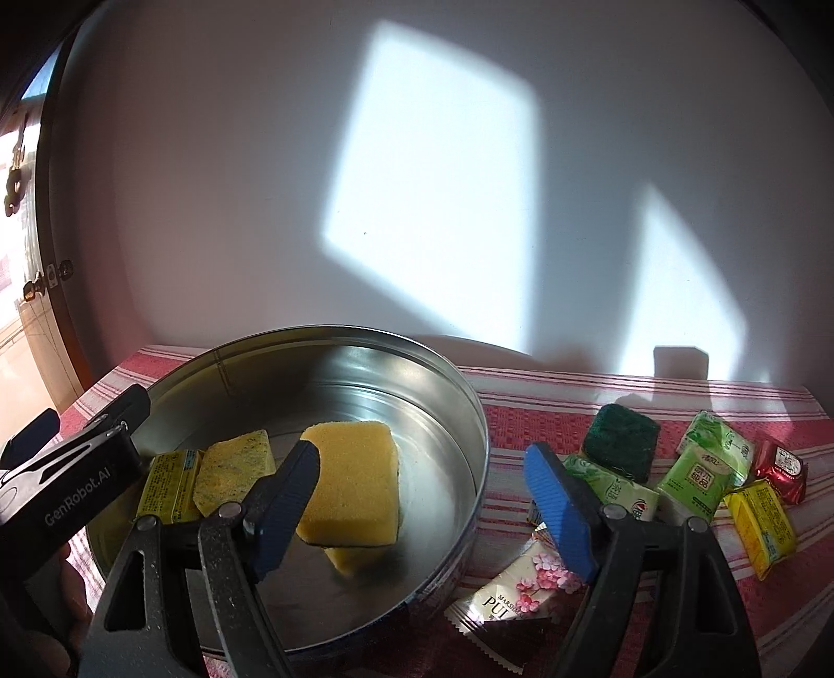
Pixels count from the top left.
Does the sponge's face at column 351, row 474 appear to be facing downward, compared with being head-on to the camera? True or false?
false

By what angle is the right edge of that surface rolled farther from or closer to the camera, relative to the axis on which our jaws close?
4 degrees farther

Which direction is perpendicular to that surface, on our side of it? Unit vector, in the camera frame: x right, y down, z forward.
(0.06, -0.90, -0.43)

